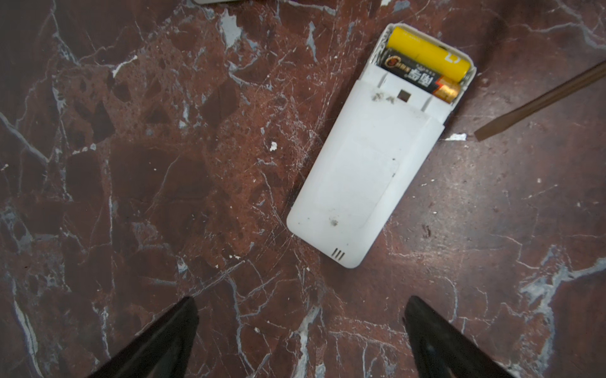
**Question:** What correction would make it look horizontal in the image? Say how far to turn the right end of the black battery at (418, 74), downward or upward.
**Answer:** turn it 29° up

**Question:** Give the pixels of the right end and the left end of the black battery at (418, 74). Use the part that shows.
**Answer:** (457, 95) and (381, 54)

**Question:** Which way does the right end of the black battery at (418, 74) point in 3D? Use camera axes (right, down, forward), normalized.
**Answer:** (0.86, 0.51, -0.08)

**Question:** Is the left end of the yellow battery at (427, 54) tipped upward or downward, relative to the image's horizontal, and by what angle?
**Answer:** 27° up

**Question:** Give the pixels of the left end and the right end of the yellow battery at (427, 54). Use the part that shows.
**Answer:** (390, 35) and (465, 74)

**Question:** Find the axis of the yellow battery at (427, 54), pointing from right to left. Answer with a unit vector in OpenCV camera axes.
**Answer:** (-0.86, -0.51, 0.11)

